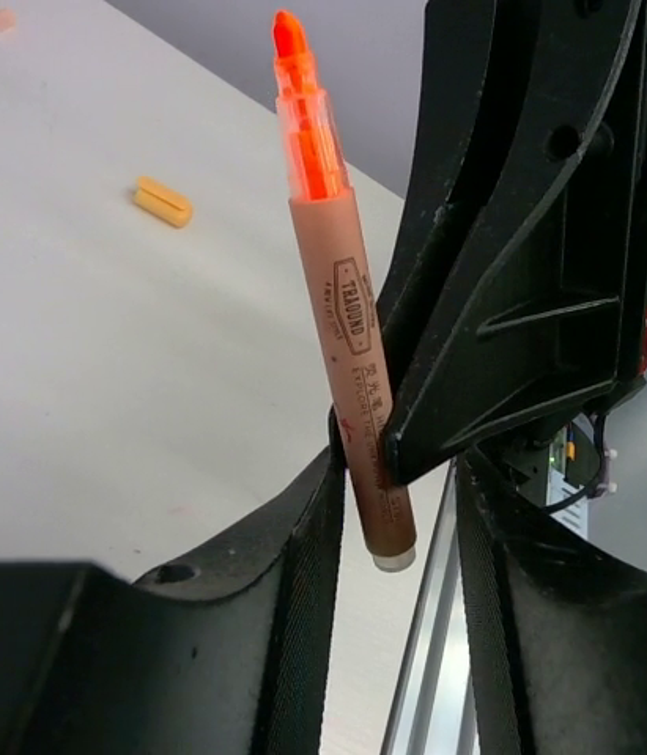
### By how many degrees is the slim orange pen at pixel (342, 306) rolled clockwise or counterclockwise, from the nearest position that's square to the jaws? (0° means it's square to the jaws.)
CCW by 8 degrees

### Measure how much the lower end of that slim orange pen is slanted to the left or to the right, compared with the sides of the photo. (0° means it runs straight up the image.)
right by 10 degrees

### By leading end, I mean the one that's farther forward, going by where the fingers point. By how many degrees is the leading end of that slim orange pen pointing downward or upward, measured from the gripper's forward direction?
up by 67 degrees

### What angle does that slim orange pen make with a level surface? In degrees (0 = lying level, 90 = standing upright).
48 degrees

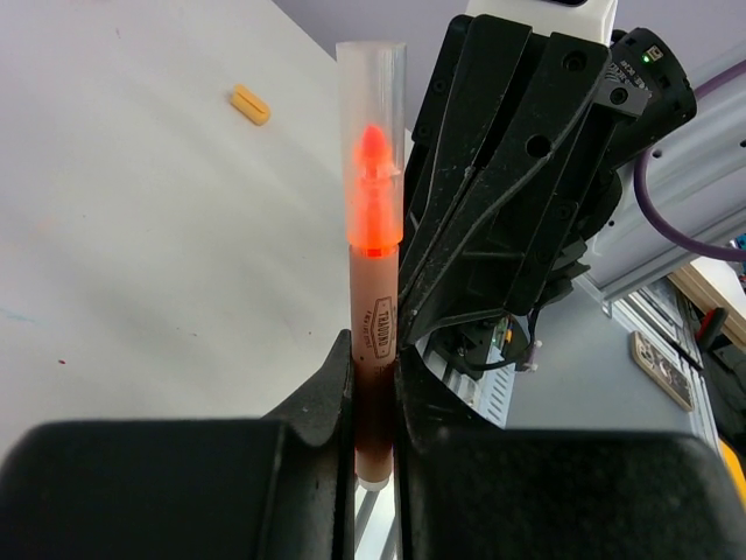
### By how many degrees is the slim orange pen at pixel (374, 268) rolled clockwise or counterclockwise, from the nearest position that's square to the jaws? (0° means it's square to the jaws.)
CW by 1 degree

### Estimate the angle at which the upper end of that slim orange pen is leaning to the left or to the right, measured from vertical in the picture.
0 degrees

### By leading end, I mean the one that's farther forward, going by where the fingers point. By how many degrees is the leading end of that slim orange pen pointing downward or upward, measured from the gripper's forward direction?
up by 68 degrees

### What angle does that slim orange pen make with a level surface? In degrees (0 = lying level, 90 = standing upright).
49 degrees

